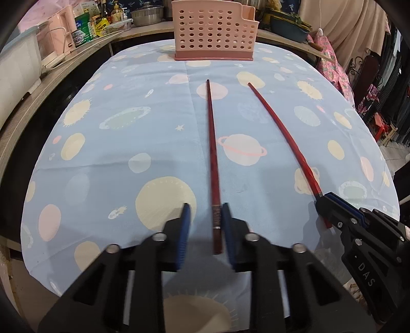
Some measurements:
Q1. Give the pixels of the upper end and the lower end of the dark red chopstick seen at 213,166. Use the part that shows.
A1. 207,79 and 218,254

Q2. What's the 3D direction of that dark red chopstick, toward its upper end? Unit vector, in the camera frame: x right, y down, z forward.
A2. x=-0.02, y=-0.86, z=0.51

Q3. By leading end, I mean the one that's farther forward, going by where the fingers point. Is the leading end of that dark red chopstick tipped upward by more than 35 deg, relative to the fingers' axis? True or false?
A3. true

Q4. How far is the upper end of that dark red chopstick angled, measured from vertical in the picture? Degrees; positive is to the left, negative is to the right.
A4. 3

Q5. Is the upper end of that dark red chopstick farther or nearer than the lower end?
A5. farther

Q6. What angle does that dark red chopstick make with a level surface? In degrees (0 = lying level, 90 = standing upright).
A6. 0 deg

